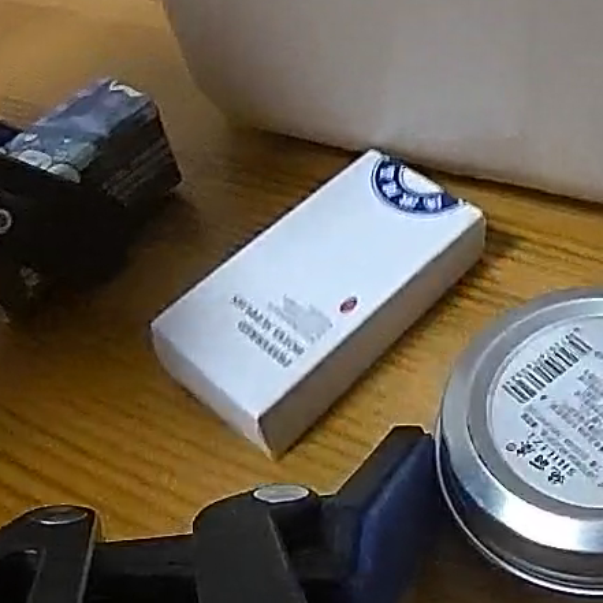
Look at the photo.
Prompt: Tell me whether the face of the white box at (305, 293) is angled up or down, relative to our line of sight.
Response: up

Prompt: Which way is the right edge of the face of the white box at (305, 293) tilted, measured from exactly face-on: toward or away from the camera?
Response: toward the camera

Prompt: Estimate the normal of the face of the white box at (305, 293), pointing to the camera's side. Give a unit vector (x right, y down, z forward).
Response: x=-0.21, y=-0.62, z=-0.76

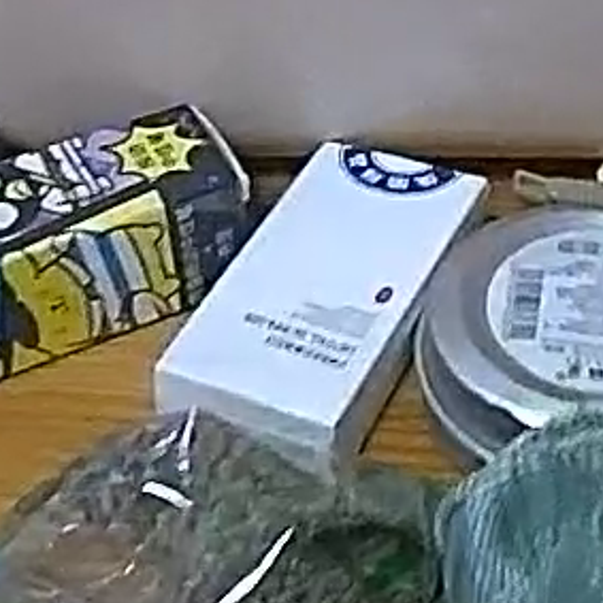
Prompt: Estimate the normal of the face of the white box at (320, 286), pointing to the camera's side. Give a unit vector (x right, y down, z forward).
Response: x=-0.05, y=-0.70, z=-0.72

